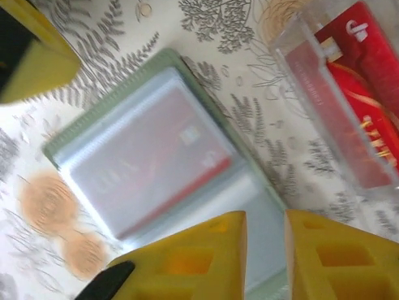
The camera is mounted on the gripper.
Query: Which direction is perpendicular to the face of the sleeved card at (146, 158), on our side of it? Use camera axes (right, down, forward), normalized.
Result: (-0.26, 0.20, -0.94)
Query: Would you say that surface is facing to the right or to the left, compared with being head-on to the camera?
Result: Left
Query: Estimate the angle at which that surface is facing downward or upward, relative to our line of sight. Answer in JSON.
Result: {"direction": "down", "degrees": 14}
